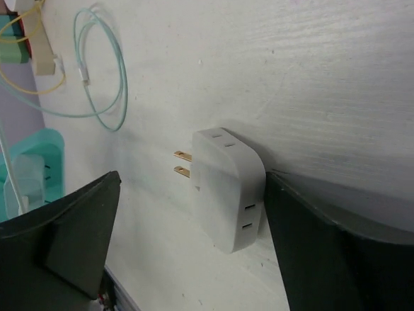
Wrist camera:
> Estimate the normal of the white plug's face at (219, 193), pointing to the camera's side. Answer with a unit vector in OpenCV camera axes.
x=-0.85, y=0.17, z=-0.50
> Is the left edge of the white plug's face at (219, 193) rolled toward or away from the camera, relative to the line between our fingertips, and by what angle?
60° away from the camera
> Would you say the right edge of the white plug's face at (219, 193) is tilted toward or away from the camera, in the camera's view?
Toward the camera
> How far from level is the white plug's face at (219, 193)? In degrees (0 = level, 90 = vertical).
9°
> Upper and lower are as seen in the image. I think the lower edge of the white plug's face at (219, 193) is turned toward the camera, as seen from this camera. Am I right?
No
